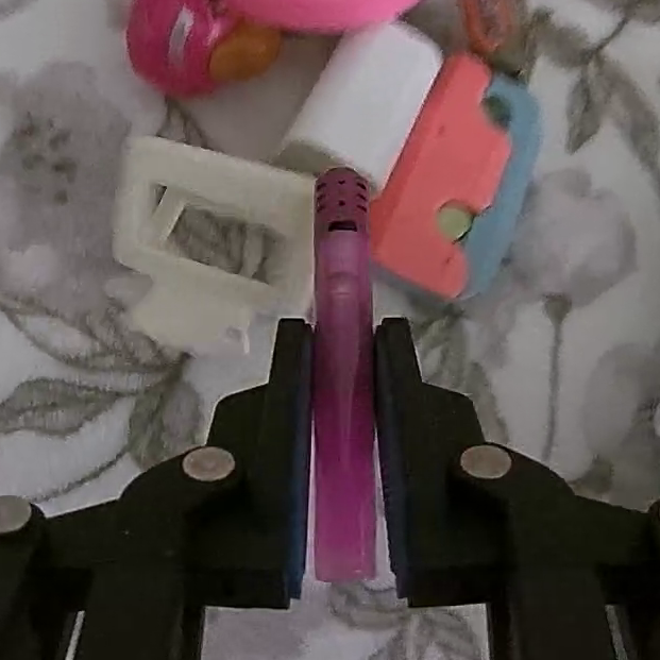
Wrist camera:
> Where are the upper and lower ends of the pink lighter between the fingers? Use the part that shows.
(343, 168) and (341, 581)
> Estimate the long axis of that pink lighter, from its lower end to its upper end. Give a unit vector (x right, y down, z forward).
(0.01, -0.98, 0.21)
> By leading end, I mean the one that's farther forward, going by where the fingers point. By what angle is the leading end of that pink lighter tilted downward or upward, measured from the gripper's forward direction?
up by 48 degrees
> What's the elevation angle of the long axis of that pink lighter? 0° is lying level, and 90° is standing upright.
11 degrees
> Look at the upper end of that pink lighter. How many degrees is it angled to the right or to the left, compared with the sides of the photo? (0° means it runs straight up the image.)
0 degrees
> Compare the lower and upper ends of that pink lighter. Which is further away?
upper
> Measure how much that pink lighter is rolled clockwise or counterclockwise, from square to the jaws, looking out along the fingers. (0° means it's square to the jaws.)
CW by 1 degree
